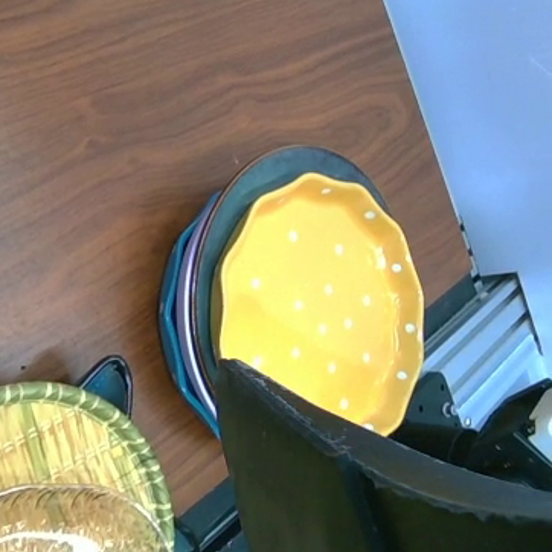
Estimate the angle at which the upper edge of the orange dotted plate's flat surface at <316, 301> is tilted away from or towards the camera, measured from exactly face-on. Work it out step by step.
Normal (right, down, forward): [0.69, -0.05, -0.72]
Result: 1° away from the camera

